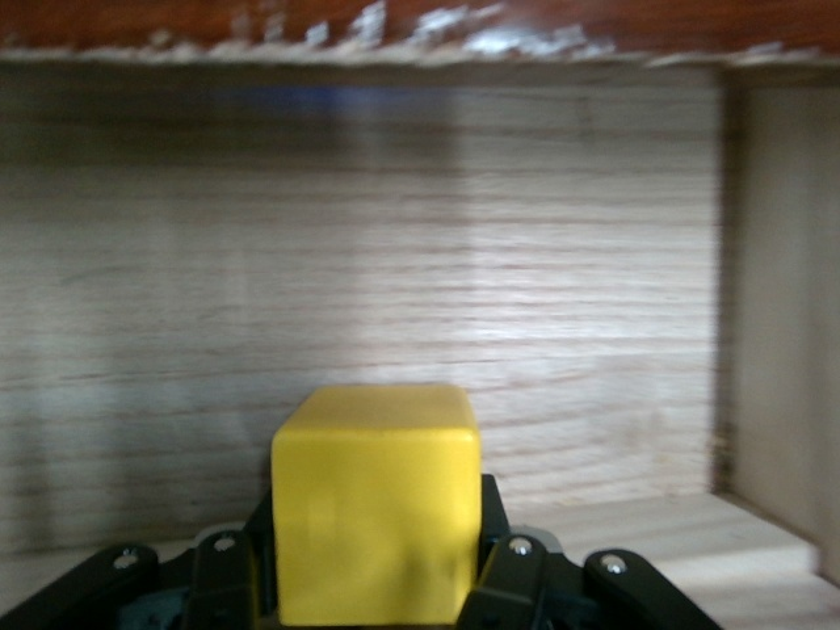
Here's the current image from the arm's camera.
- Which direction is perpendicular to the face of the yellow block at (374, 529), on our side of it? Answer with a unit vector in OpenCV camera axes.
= [0.01, 0.05, -1.00]
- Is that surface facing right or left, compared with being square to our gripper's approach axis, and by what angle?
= 1° right.
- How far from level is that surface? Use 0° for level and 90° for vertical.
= 6°.
